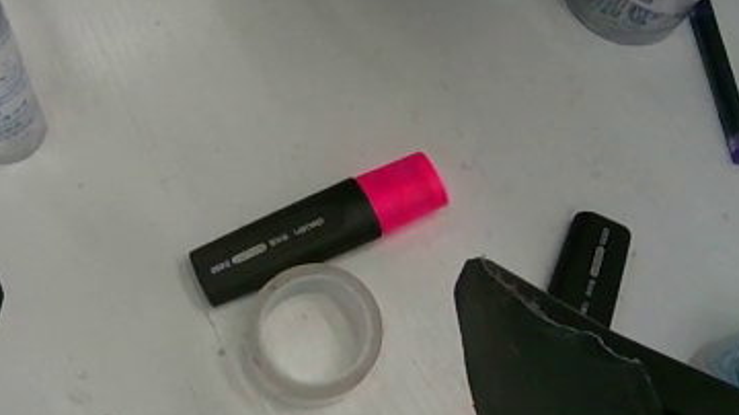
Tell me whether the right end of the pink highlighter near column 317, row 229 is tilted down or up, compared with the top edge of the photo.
up
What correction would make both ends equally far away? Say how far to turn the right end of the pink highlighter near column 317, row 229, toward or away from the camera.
turn it 14 degrees toward the camera
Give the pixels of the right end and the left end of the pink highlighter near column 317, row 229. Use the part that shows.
column 440, row 175 and column 196, row 283
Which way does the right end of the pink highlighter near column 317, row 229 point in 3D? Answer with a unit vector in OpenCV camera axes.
(0.87, -0.39, 0.31)
